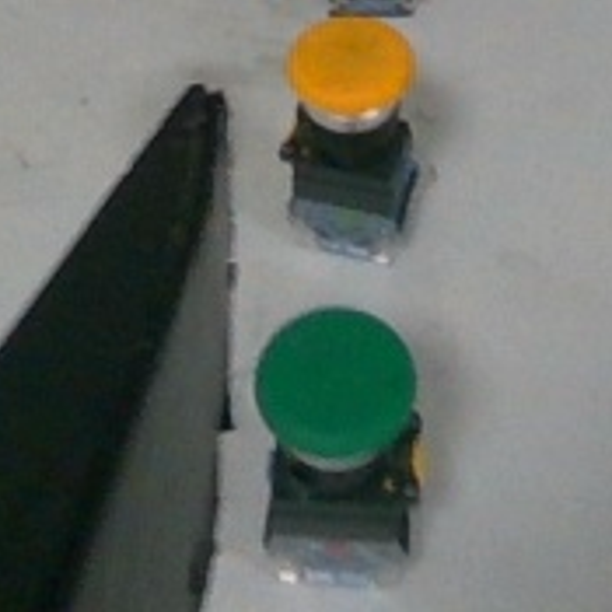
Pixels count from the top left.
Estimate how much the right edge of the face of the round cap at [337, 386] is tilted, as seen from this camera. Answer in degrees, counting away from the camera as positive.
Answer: -3
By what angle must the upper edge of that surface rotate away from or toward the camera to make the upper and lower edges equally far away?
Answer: turn it 29° toward the camera
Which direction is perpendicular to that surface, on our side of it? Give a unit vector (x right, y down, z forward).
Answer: x=-0.06, y=-0.52, z=-0.85
